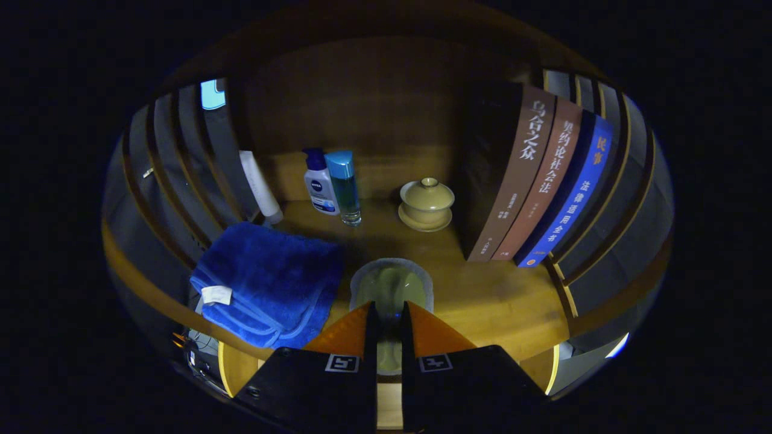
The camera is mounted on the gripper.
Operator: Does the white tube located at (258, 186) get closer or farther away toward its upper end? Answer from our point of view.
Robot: Closer.
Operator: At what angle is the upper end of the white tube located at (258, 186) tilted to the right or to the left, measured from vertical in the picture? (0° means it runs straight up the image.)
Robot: 25 deg left.
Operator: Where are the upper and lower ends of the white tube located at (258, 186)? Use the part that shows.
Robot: (243, 148) and (278, 222)
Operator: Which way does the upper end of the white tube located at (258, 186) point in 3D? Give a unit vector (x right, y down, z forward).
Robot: [-0.04, -0.75, -0.67]
